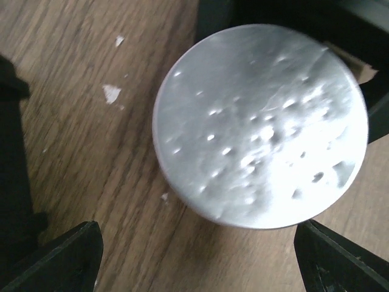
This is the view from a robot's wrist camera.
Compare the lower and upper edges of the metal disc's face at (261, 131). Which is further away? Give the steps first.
Normal (right, down, forward): x=-0.04, y=-0.20, z=-0.98
Result: the upper edge
